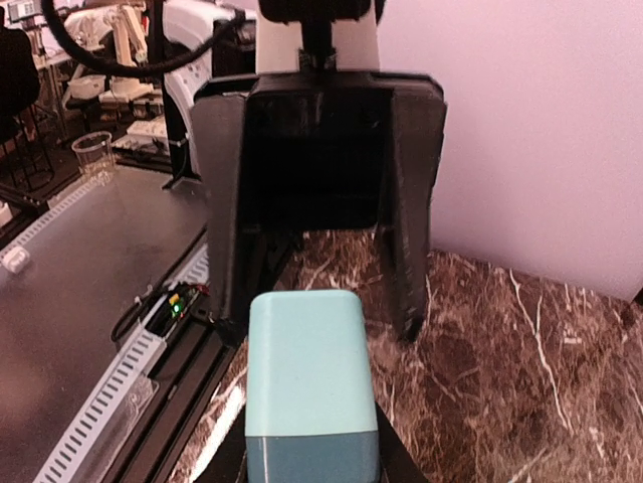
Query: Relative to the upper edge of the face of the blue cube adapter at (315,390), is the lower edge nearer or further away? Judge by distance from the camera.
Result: nearer
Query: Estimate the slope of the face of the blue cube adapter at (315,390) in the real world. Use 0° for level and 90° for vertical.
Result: 16°
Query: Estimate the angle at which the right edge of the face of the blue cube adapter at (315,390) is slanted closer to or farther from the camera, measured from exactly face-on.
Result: 2° farther
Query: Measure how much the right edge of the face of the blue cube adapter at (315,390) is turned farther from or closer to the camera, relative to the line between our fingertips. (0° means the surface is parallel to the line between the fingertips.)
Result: 2° farther
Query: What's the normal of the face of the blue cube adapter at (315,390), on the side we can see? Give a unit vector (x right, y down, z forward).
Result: (0.05, -0.56, -0.83)
